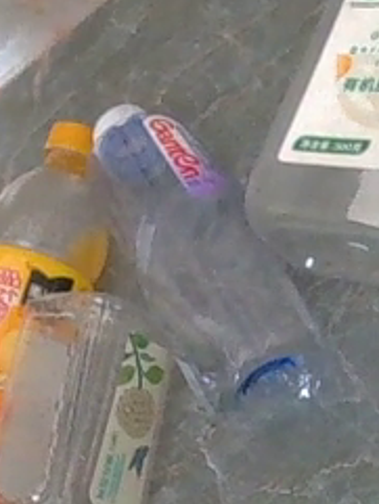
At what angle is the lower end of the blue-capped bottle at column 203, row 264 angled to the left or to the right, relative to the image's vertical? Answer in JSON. {"direction": "right", "degrees": 27}
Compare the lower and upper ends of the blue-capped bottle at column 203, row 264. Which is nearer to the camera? lower
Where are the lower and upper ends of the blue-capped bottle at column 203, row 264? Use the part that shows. column 283, row 422 and column 122, row 102
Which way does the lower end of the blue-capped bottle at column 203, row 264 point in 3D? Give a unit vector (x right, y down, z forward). x=0.34, y=0.68, z=-0.66
